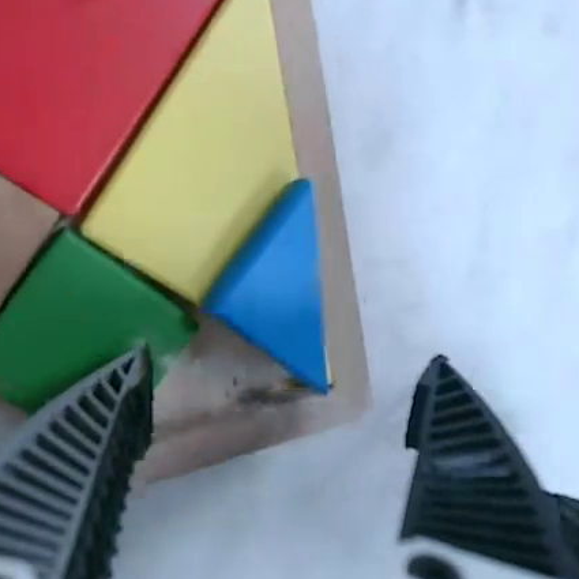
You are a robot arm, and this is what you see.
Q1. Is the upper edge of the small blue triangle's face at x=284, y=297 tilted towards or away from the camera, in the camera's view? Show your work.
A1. Normal (right, down, forward): (0.47, 0.20, -0.86)
Result: towards the camera

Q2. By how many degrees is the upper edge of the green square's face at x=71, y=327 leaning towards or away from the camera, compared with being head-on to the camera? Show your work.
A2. Normal (right, down, forward): (0.40, 0.19, -0.89)
Result: 15 degrees towards the camera

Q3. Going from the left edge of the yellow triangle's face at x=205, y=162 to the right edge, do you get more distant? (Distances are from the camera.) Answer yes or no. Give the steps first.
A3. Normal (right, down, forward): (0.42, 0.17, -0.89)
Result: yes

